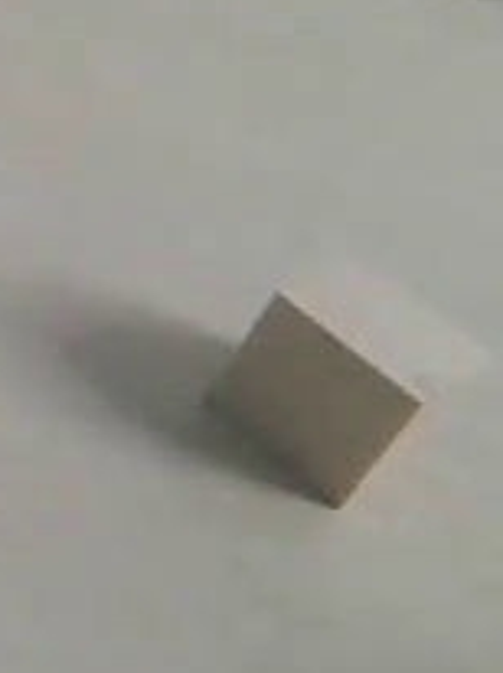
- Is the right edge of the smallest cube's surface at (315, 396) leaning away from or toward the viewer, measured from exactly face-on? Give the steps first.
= Normal (right, down, forward): [-0.47, 0.26, -0.84]
Result: Toward the viewer
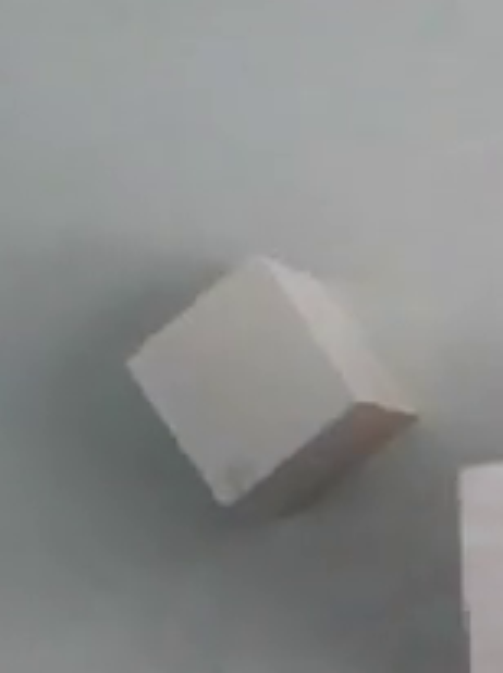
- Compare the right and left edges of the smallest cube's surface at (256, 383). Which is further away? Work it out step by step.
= Normal (right, down, forward): [-0.40, -0.14, -0.90]
Result: The left edge
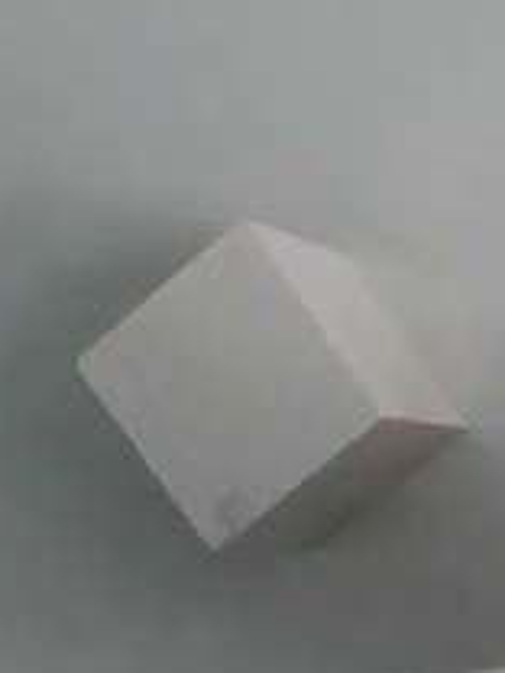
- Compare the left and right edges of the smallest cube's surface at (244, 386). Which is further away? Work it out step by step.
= Normal (right, down, forward): [-0.46, -0.12, -0.88]
Result: The left edge
